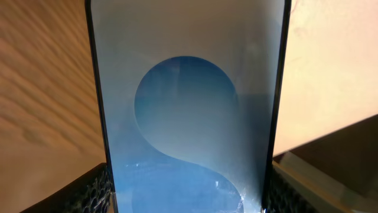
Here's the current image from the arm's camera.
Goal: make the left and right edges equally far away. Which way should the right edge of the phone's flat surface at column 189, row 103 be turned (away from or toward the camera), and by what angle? Turn it away from the camera by 1°.
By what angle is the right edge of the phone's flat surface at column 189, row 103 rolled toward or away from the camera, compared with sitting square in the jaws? 0°.
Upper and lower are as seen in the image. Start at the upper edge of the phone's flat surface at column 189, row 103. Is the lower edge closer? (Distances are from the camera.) No.
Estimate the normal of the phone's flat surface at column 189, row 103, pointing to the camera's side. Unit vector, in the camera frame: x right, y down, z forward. x=-0.01, y=0.24, z=-0.97
